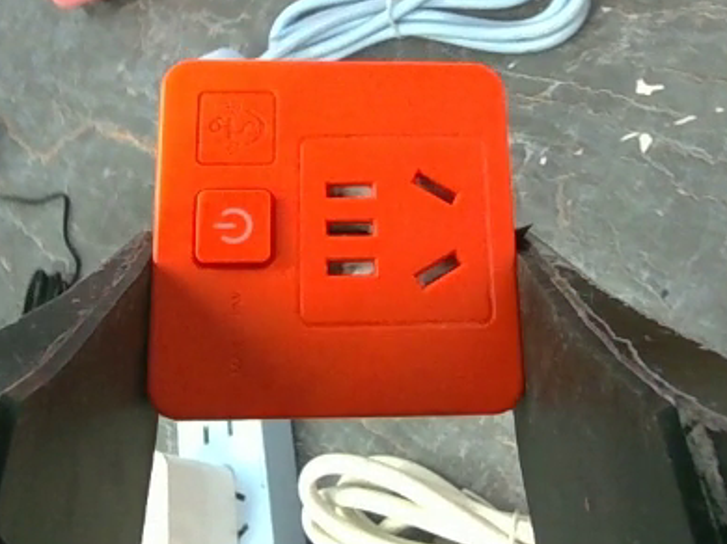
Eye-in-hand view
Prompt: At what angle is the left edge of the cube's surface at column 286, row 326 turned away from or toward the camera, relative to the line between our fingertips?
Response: Toward by 5 deg.

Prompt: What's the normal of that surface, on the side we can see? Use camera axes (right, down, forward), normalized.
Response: (0.10, -0.15, -0.98)

